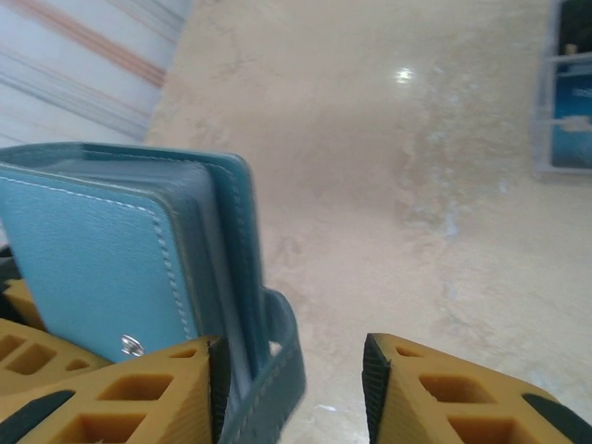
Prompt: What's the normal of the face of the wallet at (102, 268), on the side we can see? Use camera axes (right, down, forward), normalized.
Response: x=-0.40, y=0.46, z=-0.79

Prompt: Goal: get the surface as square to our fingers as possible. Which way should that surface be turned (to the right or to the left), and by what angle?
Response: turn it to the right by 23 degrees

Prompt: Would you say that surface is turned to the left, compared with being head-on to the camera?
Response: yep

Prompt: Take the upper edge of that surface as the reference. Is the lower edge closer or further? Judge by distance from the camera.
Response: further

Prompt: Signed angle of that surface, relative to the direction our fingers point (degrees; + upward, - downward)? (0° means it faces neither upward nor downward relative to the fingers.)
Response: -3

